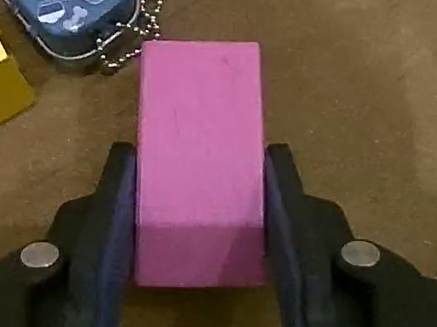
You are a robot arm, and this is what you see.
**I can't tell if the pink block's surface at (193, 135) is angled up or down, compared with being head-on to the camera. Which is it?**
up

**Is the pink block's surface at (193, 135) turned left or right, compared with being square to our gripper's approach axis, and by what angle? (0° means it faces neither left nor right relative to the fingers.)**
right by 3 degrees

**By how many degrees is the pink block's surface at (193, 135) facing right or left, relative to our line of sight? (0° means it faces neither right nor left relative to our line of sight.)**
right by 3 degrees

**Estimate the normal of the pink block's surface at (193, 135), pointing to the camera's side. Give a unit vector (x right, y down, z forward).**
(0.09, -0.19, -0.98)

